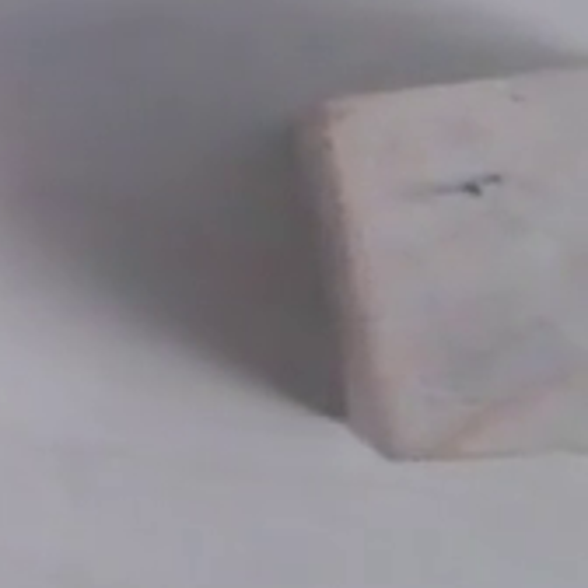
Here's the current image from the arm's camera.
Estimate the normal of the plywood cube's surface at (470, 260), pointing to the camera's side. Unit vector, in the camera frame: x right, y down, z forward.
x=0.02, y=0.03, z=-1.00
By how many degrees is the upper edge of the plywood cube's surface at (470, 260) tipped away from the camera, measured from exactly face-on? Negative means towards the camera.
0
